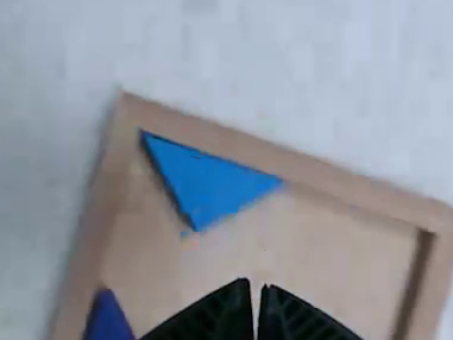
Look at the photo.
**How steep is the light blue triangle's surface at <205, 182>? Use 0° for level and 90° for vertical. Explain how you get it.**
Normal (right, down, forward): [-0.01, -0.06, -1.00]
Up: [-0.03, -0.04, -1.00]
Result: 2 degrees.

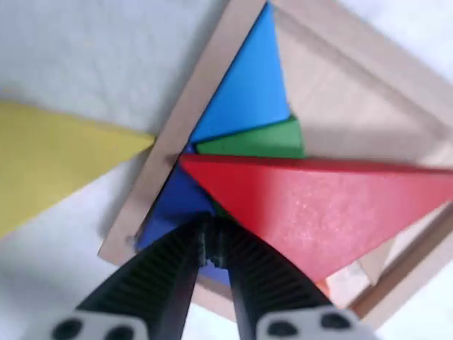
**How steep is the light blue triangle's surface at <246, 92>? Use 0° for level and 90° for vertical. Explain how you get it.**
Normal (right, down, forward): [-0.05, 0.37, -0.93]
Up: [-0.03, 0.40, -0.92]
Result: 2 degrees.

